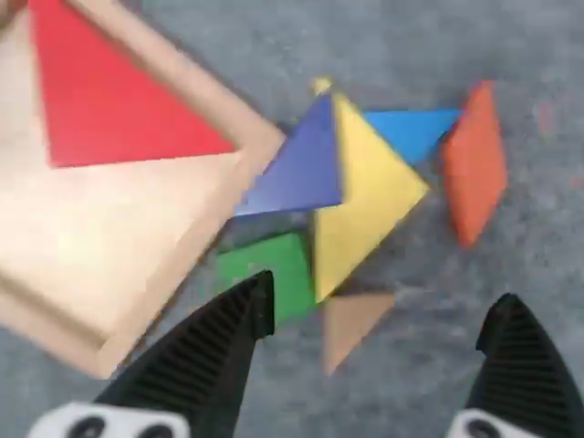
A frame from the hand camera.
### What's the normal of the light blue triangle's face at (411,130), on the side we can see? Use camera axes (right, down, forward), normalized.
x=0.11, y=0.03, z=-0.99

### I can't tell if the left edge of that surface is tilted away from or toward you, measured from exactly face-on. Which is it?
Toward.

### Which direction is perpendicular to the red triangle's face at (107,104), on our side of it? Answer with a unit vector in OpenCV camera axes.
x=0.17, y=0.06, z=-0.98

